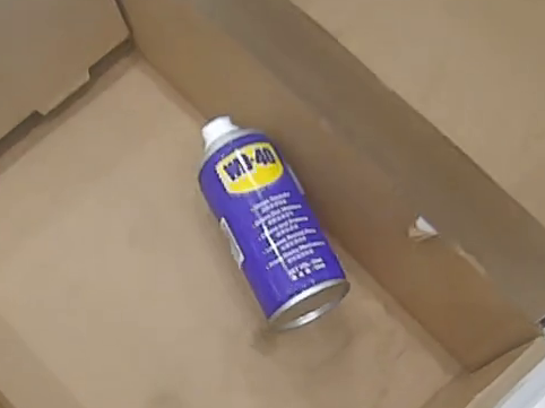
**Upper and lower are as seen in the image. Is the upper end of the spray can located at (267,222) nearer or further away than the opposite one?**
Further away

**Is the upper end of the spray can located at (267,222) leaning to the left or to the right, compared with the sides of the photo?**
Left

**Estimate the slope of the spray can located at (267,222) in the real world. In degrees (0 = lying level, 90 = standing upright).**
1°

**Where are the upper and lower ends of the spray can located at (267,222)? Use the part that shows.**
(216,117) and (314,319)

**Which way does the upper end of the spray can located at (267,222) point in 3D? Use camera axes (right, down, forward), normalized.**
x=-0.43, y=-0.80, z=0.42

